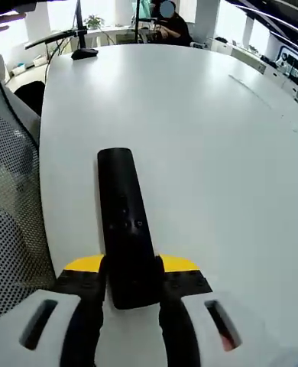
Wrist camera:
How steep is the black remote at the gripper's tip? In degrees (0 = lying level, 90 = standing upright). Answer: 4 degrees
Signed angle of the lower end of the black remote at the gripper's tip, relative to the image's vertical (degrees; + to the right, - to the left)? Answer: 10
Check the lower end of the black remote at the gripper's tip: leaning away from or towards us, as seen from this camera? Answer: towards
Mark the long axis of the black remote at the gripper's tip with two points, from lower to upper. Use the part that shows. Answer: column 140, row 307 and column 114, row 148
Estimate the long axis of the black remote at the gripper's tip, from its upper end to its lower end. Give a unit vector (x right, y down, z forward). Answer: x=0.22, y=0.88, z=-0.42
